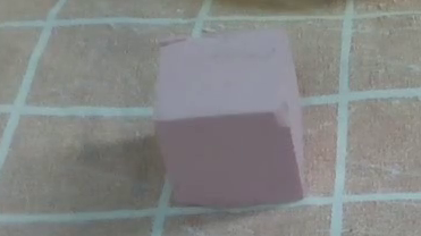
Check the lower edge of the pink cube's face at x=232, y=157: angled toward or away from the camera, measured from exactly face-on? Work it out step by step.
Normal (right, down, forward): [-0.10, 0.70, -0.71]
Result: away
